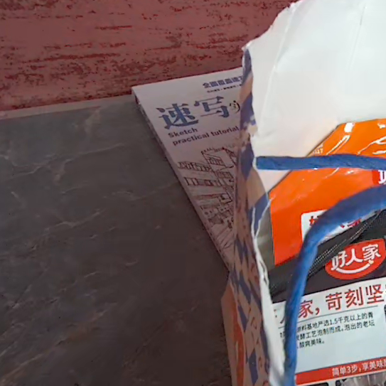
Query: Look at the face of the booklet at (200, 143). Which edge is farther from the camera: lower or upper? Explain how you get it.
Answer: Normal (right, down, forward): x=0.00, y=-0.67, z=-0.74
Result: The upper edge.
